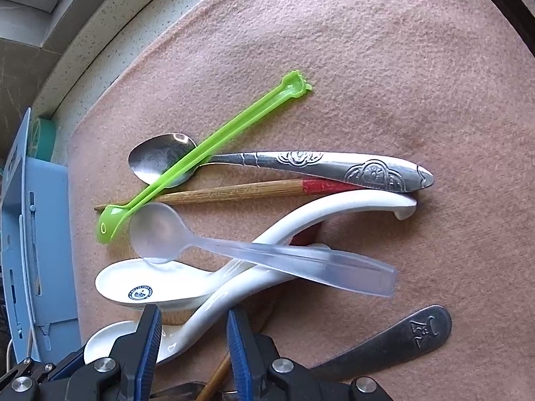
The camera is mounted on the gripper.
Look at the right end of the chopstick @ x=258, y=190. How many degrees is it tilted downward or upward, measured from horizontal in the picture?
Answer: 5 degrees up.
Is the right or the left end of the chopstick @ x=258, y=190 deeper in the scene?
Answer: Left.
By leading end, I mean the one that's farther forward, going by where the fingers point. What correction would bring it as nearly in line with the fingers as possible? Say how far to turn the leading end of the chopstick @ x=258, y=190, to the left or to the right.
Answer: Turn it 48 degrees right.
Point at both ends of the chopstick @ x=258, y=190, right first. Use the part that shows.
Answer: x=360, y=184 and x=154, y=201
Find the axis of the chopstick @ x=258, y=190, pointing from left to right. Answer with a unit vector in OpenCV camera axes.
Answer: [0.89, -0.05, -0.46]
